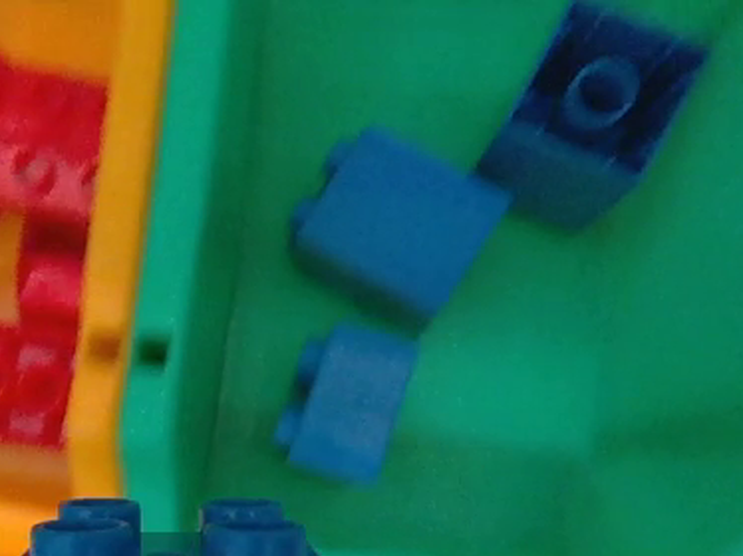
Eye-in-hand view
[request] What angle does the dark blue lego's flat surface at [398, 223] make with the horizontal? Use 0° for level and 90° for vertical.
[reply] 1 deg.
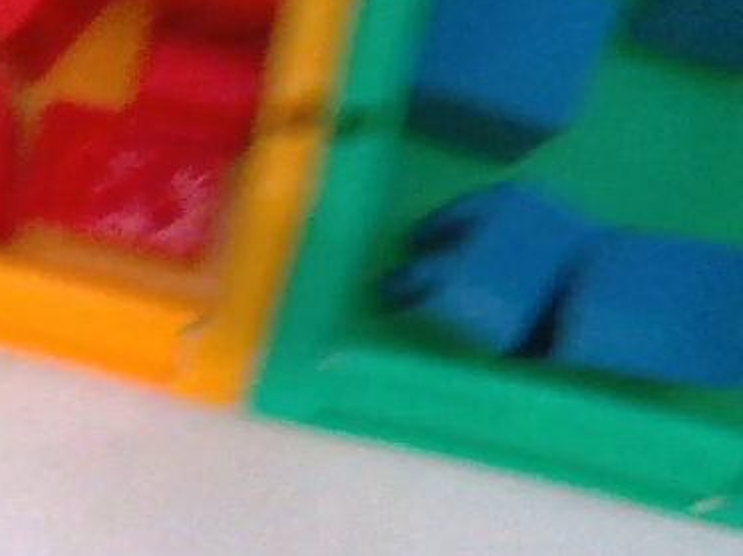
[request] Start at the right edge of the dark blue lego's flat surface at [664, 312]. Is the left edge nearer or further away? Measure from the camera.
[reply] Nearer.
